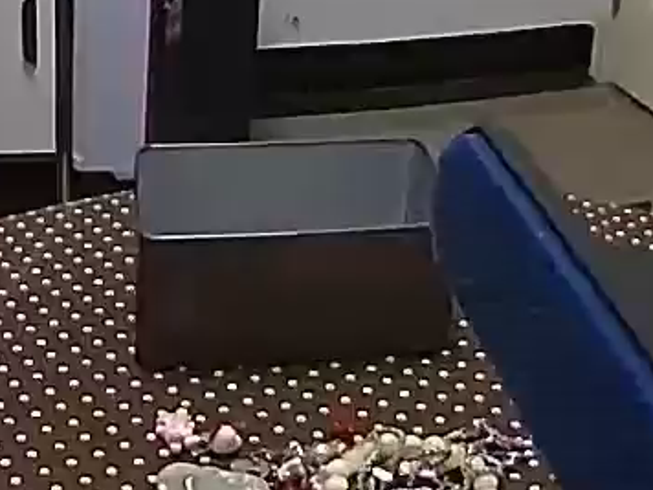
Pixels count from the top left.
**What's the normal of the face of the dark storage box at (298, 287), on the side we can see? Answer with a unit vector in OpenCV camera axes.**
(0.18, 0.48, -0.86)

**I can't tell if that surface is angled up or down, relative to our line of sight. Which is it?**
down

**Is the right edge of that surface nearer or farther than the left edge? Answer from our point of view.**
farther

